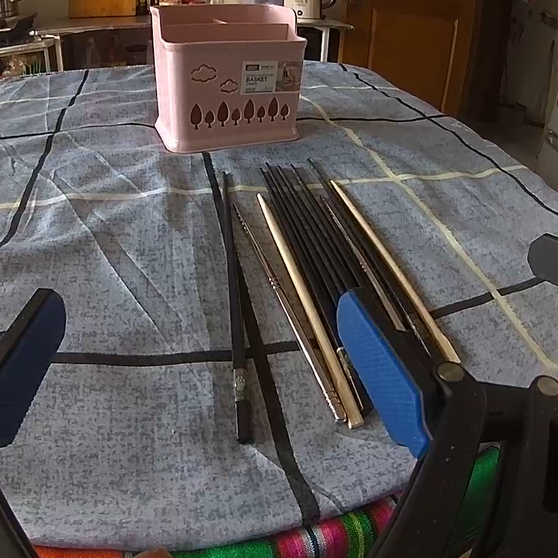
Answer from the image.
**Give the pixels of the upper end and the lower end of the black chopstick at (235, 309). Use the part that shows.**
(223, 172) and (245, 443)

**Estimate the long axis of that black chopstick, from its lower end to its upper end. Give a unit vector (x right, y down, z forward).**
(-0.15, -0.71, 0.69)

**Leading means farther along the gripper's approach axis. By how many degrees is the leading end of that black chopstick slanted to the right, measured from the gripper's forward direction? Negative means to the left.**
0

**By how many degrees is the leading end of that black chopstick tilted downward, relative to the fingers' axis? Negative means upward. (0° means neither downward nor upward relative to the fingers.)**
-16

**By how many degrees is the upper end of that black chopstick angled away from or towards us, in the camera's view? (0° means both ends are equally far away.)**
47 degrees away from us

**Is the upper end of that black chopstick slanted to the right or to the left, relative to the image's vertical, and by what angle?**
5 degrees to the left

